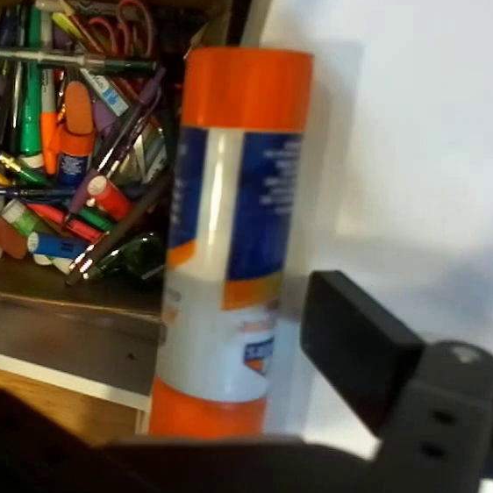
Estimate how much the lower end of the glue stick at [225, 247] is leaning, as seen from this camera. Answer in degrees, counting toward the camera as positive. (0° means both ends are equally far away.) -15
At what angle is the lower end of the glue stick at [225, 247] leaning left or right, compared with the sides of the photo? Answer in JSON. {"direction": "left", "degrees": 6}
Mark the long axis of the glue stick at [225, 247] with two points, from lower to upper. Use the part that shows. [204, 447] and [245, 46]
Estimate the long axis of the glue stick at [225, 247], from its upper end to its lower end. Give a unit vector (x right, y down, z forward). (-0.10, 0.97, 0.23)
